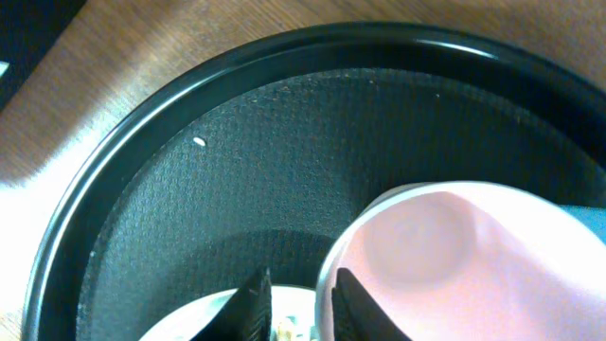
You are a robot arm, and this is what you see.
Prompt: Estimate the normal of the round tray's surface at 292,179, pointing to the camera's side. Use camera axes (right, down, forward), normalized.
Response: x=-0.05, y=0.09, z=-1.00

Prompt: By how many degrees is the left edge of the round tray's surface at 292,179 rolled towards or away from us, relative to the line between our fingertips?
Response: 3 degrees away

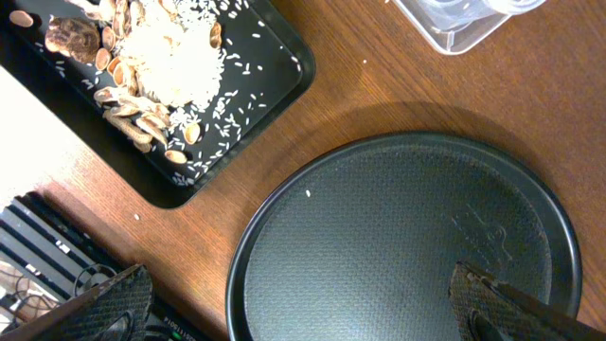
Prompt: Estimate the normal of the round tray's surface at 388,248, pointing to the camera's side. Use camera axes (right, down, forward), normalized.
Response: x=0.01, y=0.21, z=-0.98

